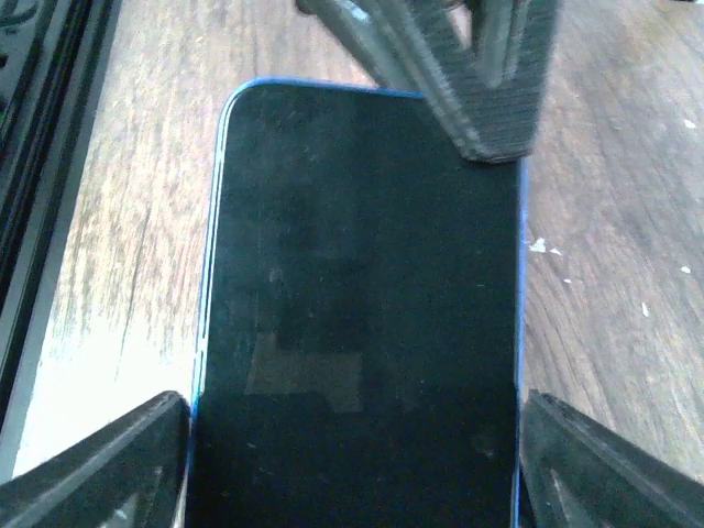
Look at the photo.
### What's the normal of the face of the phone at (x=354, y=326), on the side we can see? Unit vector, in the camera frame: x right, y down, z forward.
(0.10, -0.17, -0.98)

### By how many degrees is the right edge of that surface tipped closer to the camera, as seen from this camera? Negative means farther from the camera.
-6

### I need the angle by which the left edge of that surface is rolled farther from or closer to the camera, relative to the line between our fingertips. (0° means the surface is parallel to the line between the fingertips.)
Closer to the camera by 6°.

